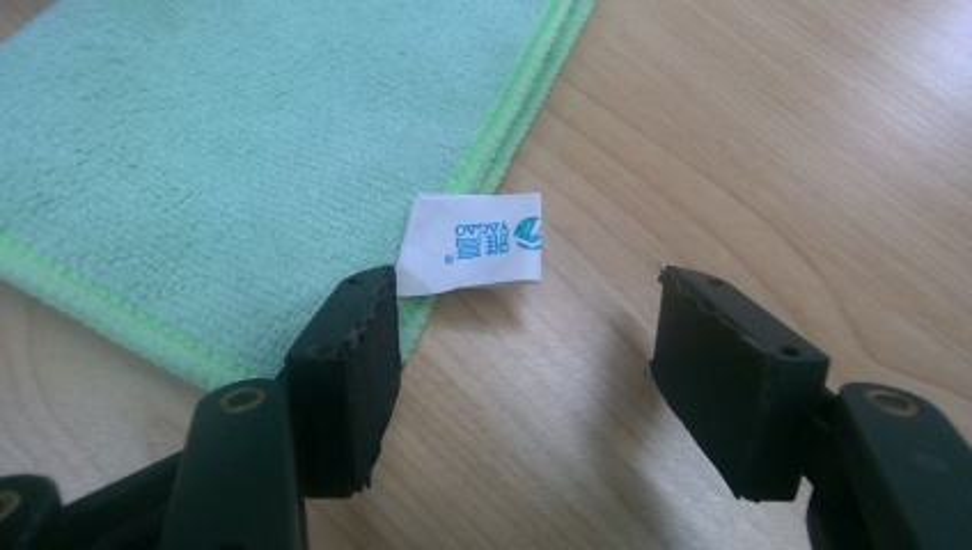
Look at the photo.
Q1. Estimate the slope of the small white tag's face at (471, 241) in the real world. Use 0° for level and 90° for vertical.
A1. 15 degrees

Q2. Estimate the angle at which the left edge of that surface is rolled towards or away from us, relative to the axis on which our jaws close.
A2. Away by 8 degrees

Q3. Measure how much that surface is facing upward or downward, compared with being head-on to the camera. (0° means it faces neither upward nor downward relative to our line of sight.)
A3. Up by 15 degrees

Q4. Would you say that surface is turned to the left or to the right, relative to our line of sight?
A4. Left

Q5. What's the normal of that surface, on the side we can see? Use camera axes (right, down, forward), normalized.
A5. [-0.14, -0.19, -0.97]

